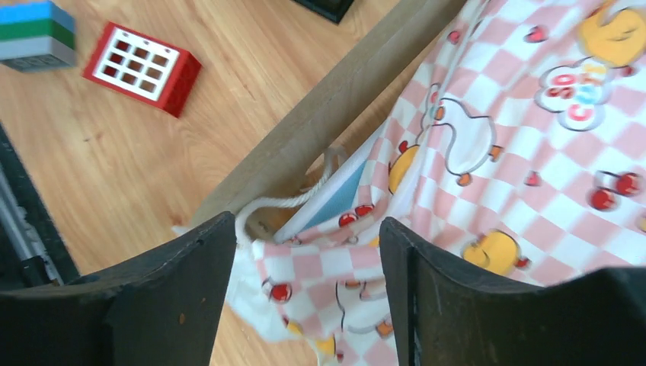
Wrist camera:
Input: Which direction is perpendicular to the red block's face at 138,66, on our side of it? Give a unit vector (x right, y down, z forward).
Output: (-0.06, -0.09, -0.99)
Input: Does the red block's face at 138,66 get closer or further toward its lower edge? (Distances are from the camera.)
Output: closer
